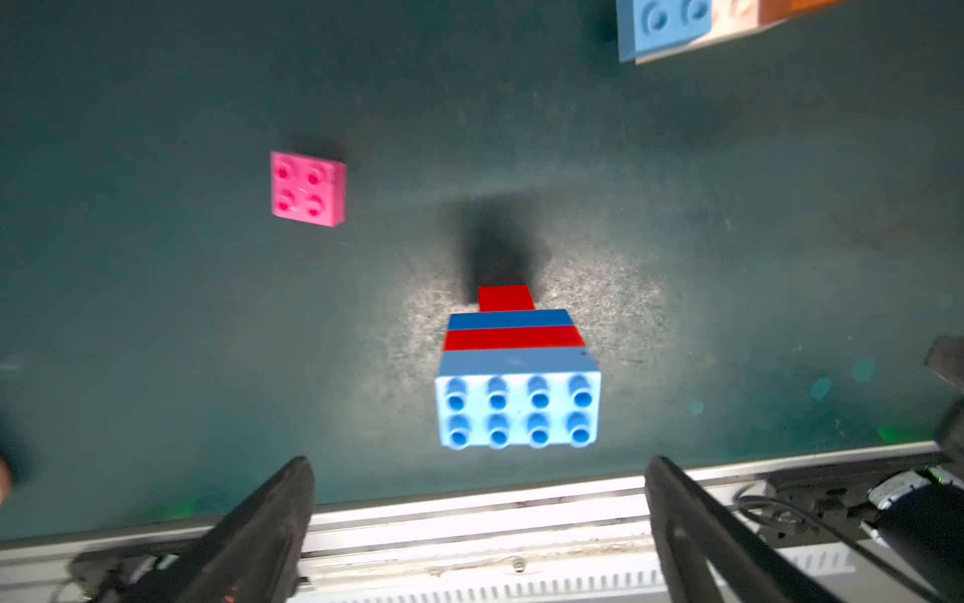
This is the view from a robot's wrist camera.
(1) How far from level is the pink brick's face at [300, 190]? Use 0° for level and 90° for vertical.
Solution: 1°.
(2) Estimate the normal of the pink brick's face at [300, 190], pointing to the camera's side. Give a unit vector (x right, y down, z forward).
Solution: (0.00, 0.34, -0.94)
